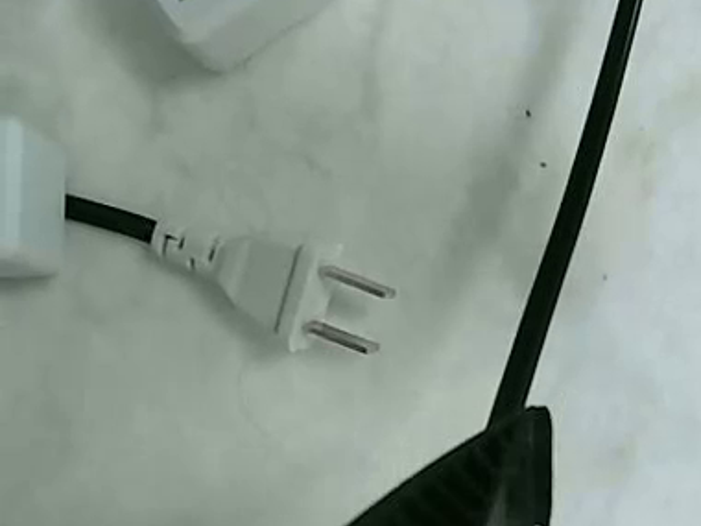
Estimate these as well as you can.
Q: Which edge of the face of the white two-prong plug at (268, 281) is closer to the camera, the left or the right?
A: the right edge
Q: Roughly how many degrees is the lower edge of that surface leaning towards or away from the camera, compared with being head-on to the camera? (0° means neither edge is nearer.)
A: towards the camera by 3°
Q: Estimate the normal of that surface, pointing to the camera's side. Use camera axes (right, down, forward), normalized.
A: x=-0.24, y=-0.08, z=-0.97
